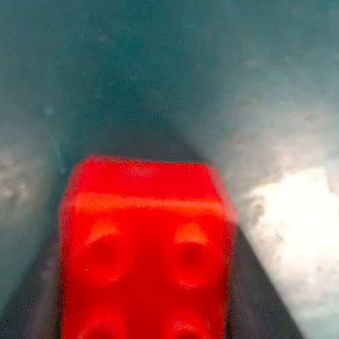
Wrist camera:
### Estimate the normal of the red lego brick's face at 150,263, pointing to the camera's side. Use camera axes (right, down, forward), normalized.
[0.12, 0.28, -0.95]

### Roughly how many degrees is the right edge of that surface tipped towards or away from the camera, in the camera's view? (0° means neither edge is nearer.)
5 degrees away

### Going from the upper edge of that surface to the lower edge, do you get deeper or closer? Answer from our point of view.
deeper

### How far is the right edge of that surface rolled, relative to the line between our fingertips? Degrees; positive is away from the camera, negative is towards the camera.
2

